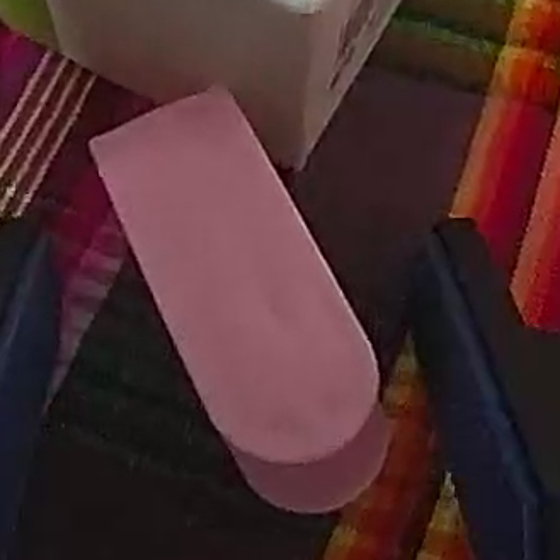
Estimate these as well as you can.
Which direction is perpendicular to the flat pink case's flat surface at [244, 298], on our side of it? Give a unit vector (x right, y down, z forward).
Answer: [-0.02, -0.44, -0.90]
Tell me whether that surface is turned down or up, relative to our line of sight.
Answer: up
